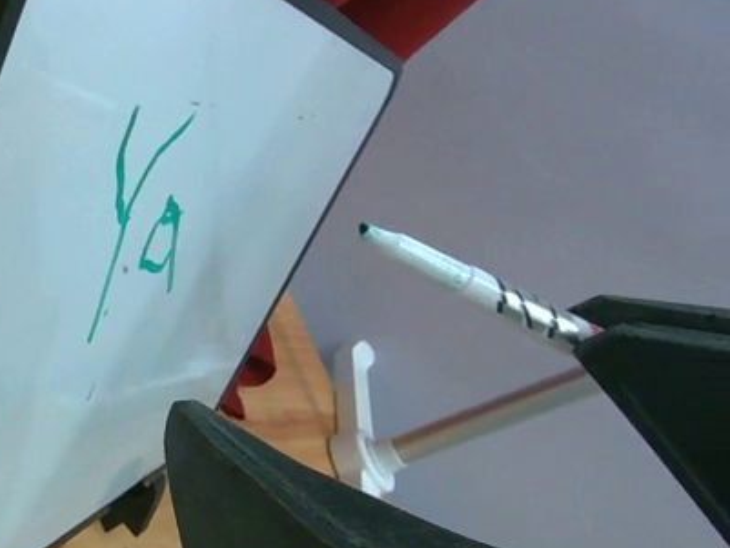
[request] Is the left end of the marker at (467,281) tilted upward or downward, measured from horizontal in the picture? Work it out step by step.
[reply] Ends: left (359,227); right (590,343)
Result: Upward
